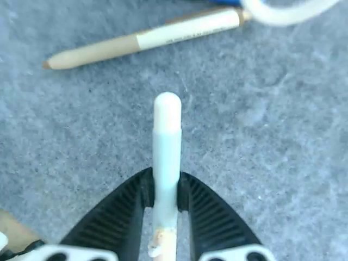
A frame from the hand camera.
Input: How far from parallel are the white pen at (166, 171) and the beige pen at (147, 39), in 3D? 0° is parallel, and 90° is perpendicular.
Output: 74°
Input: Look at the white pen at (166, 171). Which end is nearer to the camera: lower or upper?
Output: Upper
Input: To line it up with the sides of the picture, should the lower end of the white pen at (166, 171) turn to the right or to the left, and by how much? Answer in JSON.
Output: {"turn": "right", "degrees": 1}
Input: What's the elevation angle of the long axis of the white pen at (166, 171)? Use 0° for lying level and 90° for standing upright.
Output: 8°
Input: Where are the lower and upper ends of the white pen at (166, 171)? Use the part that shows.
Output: (164, 260) and (168, 92)
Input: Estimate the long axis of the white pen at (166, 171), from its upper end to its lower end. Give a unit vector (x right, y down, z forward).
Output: x=-0.03, y=0.96, z=0.27
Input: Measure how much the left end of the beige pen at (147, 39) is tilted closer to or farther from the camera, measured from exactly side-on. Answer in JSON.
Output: {"direction": "farther", "degrees": 10}
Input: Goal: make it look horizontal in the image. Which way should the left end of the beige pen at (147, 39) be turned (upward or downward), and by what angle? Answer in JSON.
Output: {"turn": "up", "degrees": 15}
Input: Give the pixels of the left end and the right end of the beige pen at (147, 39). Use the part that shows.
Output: (42, 67) and (249, 10)
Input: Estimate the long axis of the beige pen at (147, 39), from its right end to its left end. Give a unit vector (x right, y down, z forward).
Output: x=-0.96, y=0.22, z=0.14
